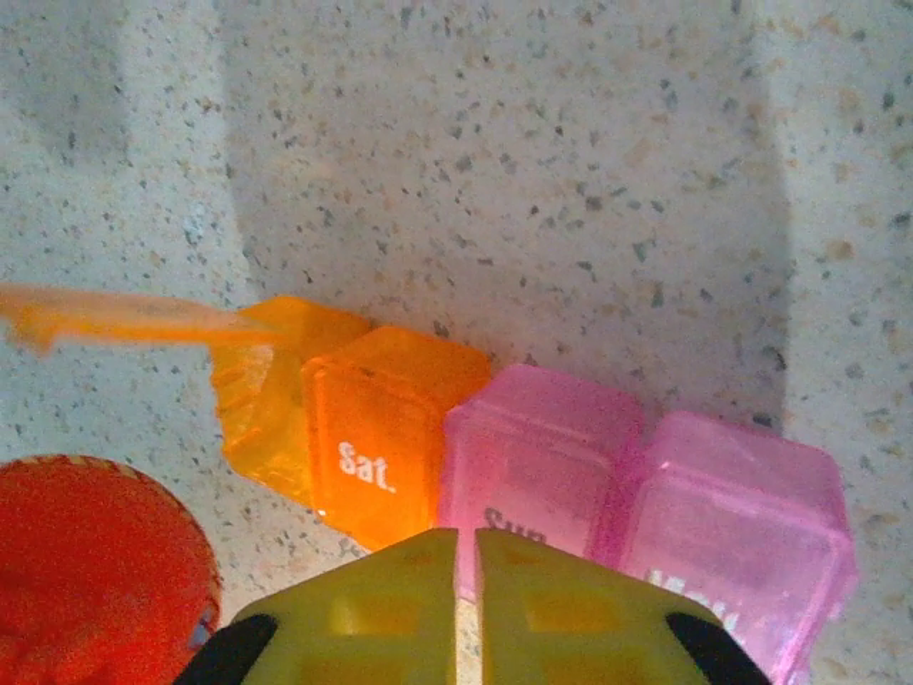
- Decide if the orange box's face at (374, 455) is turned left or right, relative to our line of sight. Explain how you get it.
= Normal (right, down, forward): [-0.42, 0.15, -0.90]
Result: left
